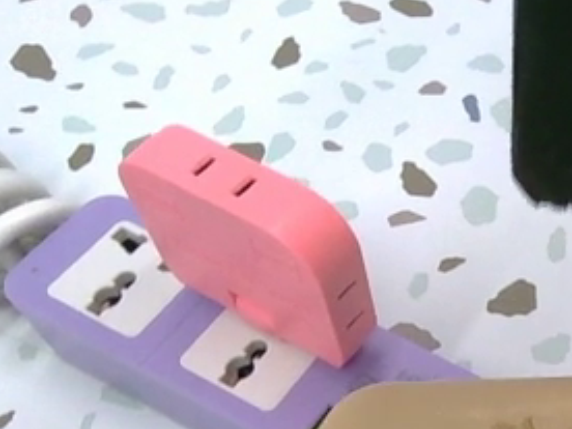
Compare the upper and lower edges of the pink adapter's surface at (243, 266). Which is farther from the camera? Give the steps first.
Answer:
Normal (right, down, forward): [-0.65, 0.62, -0.45]
Result: Lower.
